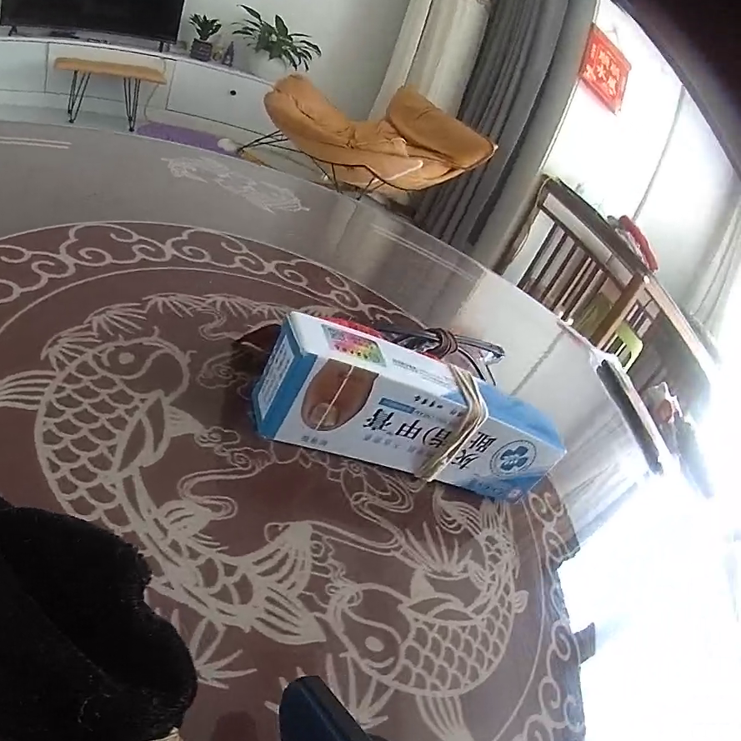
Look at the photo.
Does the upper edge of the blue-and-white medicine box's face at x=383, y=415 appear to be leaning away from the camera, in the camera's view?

no

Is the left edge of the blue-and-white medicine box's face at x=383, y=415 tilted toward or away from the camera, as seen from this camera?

toward

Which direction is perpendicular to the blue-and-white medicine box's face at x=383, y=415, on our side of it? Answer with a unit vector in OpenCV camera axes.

[0.27, 0.64, -0.72]

